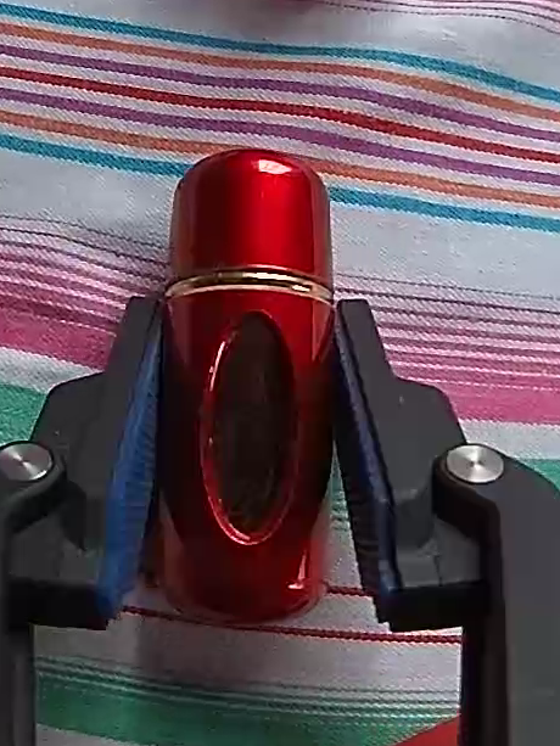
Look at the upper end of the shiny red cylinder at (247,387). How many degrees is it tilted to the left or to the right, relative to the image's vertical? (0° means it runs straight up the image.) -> To the right by 1 degree.
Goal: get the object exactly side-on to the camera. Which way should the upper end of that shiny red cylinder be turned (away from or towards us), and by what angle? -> Turn it towards us by 5 degrees.
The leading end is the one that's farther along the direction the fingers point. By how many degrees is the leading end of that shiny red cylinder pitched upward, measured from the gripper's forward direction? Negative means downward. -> 51
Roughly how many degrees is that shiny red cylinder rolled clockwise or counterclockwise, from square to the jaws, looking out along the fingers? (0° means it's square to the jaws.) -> Clockwise by 1 degree.
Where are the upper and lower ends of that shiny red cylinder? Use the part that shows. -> (251,150) and (242,621)
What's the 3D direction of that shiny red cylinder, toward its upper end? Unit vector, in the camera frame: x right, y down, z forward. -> x=0.01, y=-1.00, z=0.09
